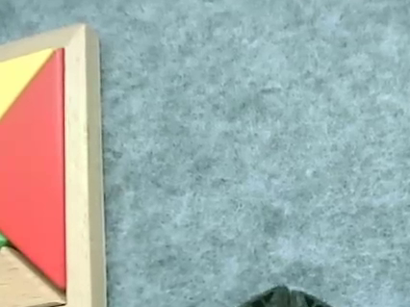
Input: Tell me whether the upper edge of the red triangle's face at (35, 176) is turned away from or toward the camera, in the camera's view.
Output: away
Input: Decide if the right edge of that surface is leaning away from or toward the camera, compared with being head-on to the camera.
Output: toward
